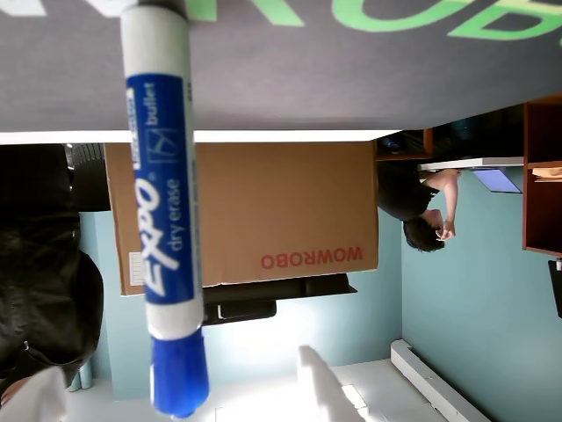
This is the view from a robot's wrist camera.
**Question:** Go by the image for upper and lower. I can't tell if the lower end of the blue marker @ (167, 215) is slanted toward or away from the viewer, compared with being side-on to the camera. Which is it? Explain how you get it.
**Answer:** Ends: lower (182, 418); upper (151, 6)
Axis, upper to lower (right, down, forward): [0.03, 0.99, 0.11]
Result: Away from the viewer

